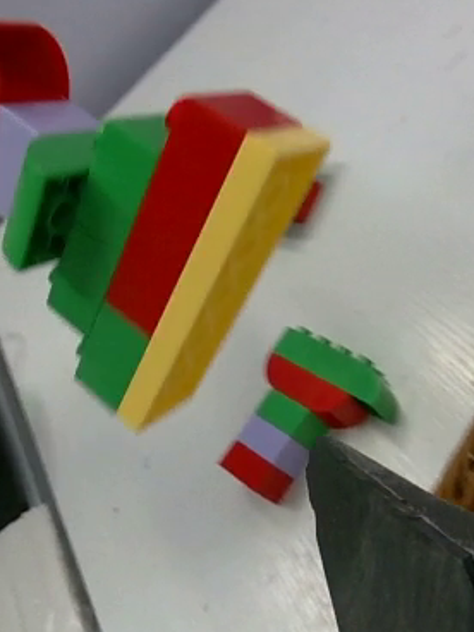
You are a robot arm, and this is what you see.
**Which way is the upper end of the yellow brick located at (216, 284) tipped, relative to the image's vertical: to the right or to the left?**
right

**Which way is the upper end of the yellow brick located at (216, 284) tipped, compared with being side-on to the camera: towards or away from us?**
towards

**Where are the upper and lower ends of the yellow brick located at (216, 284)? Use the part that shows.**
(294, 124) and (142, 433)

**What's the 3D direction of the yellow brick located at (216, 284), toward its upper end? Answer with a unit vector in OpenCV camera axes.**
(0.41, -0.78, -0.47)

